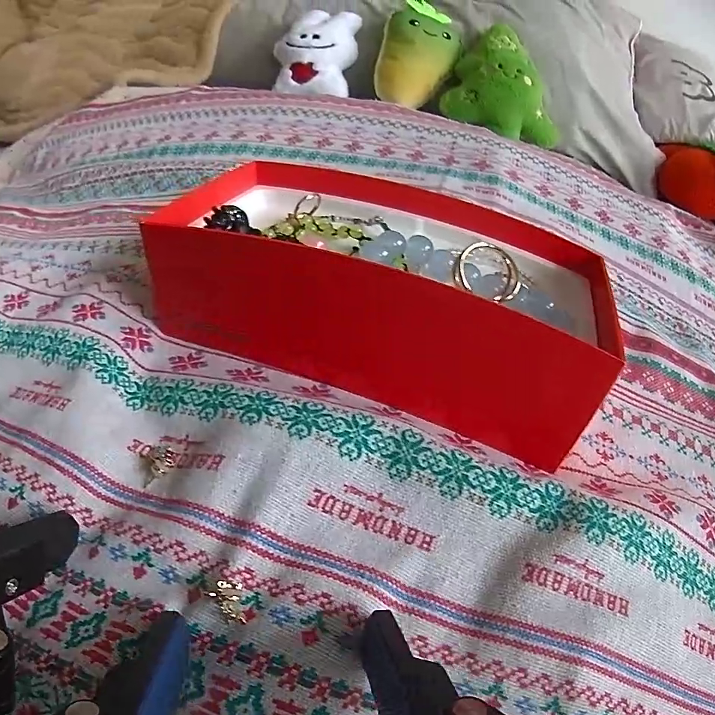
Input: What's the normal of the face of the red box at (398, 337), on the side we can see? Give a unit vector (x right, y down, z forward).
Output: x=-0.35, y=0.56, z=-0.75
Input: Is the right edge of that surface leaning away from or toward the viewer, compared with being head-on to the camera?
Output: toward
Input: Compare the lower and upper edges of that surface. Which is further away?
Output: the lower edge
